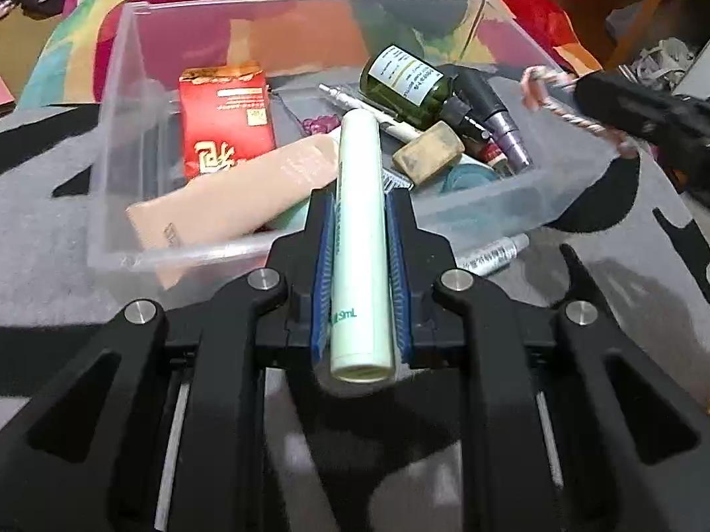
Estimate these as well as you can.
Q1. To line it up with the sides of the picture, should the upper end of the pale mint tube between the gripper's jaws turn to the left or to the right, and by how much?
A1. 0 degrees.

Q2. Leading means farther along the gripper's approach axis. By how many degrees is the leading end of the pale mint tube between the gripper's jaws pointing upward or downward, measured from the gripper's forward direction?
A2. Up by 17 degrees.

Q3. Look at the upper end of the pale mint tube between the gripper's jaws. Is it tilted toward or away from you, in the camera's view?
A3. Away.

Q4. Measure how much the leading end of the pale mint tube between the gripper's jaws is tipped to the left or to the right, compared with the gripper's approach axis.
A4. 0 degrees.

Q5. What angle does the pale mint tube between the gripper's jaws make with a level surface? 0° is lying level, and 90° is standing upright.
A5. 9 degrees.

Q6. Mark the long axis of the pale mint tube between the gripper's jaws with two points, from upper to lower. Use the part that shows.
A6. (361, 110) and (361, 383)

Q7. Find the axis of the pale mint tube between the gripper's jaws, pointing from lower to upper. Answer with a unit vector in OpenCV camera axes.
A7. x=0.01, y=-0.82, z=0.57

